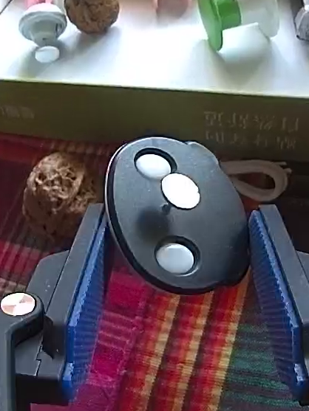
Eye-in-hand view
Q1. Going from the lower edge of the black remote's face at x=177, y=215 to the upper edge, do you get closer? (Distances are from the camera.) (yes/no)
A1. No

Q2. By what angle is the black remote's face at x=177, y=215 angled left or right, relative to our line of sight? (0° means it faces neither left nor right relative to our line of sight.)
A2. Right by 20°

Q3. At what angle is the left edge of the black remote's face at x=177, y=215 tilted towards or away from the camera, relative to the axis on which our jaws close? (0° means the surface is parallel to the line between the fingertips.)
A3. Towards by 18°

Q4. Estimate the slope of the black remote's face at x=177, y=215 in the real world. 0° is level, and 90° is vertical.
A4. 27°

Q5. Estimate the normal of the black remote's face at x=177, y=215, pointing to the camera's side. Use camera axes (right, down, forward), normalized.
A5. [0.27, -0.37, -0.89]

